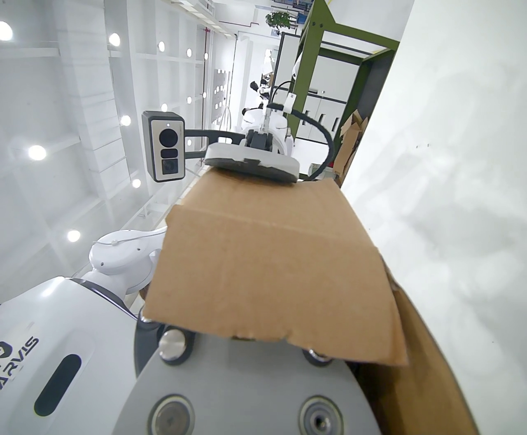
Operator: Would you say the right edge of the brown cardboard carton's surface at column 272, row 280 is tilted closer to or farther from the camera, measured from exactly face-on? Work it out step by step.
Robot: Normal (right, down, forward): x=0.12, y=-0.46, z=-0.88
Result: farther
